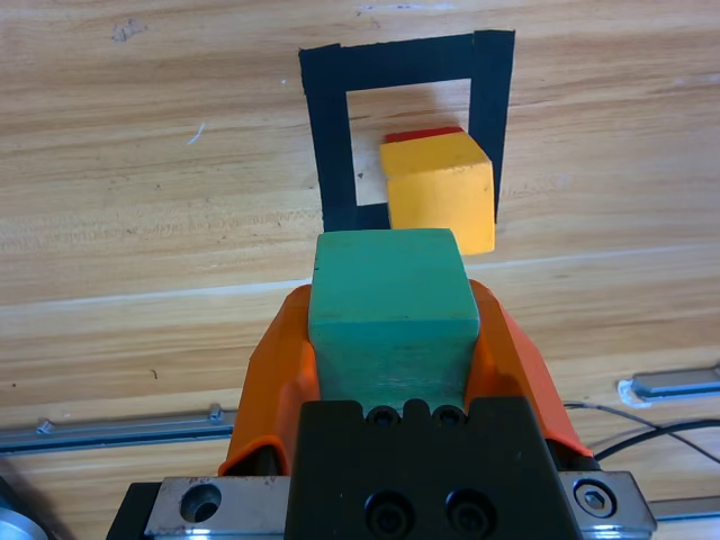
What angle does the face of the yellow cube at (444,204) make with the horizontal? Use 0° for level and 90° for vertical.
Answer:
2°.
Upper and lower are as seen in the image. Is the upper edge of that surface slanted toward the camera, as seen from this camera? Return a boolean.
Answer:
True
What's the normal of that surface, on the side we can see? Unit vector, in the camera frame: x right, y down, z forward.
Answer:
[0.01, 0.52, -0.85]
